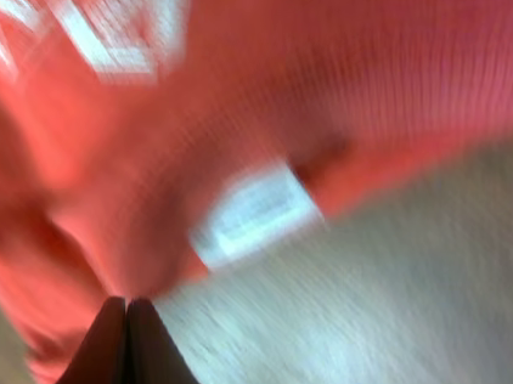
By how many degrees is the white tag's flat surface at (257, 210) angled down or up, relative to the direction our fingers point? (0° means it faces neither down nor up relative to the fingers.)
Down by 5 deg.
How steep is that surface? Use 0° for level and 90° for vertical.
7 deg.
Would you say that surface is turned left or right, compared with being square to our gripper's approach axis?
Left.
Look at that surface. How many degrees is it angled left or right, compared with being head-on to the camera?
Right by 3 deg.
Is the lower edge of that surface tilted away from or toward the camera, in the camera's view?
Away.
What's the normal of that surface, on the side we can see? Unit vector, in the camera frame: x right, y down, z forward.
(0.04, 0.51, -0.86)
